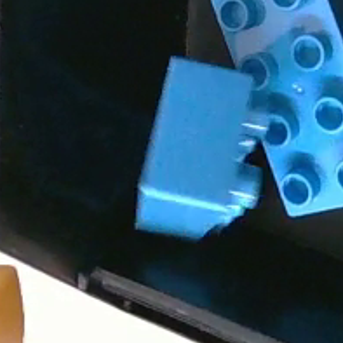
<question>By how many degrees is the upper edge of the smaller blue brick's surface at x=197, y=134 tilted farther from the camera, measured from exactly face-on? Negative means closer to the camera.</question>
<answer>-6</answer>
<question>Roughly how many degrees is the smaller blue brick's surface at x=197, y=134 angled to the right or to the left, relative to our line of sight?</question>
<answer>1 degree left</answer>
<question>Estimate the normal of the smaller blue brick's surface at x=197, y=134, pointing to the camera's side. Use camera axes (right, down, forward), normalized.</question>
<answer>[-0.06, 0.16, -0.99]</answer>
